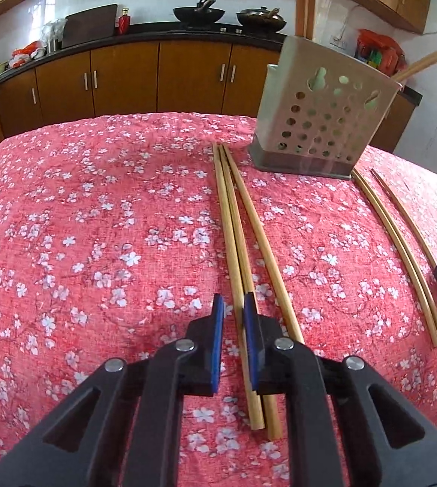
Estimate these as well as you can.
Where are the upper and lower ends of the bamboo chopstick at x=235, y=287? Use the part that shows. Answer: x=216, y=142 and x=256, y=429
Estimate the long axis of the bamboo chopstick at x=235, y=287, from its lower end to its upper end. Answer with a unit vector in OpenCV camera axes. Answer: (-0.08, -0.79, 0.61)
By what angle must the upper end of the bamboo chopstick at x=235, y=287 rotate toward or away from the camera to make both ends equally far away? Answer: turn it toward the camera by 41 degrees
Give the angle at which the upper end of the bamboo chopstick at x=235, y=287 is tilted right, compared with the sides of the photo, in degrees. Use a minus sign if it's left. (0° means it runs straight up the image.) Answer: -8
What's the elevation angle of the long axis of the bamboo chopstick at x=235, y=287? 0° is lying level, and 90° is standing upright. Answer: 0 degrees
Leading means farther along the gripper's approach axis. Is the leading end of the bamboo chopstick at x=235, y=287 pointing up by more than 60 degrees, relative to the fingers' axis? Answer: nope
